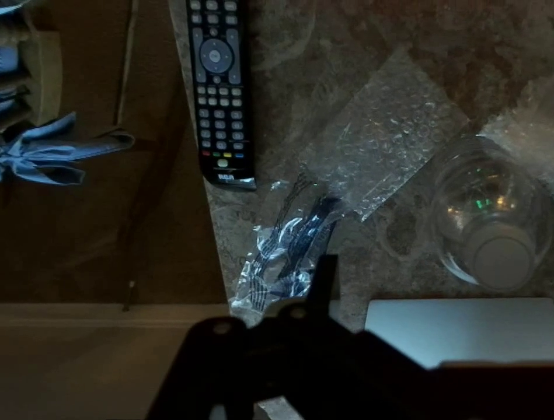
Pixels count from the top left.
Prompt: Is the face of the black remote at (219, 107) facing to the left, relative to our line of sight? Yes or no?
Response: Yes

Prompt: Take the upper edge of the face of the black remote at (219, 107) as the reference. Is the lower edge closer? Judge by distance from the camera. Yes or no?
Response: No

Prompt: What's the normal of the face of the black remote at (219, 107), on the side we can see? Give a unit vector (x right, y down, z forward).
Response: (-0.30, 0.34, -0.89)

